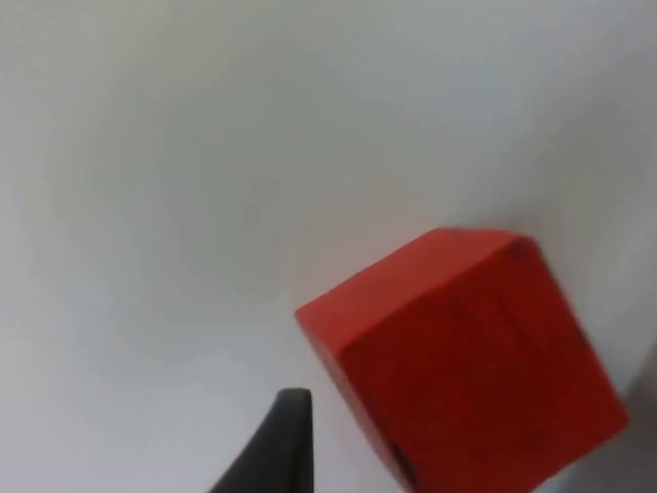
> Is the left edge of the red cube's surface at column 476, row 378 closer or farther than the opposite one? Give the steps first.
Normal (right, down, forward): x=0.22, y=0.02, z=-0.98
Result: closer
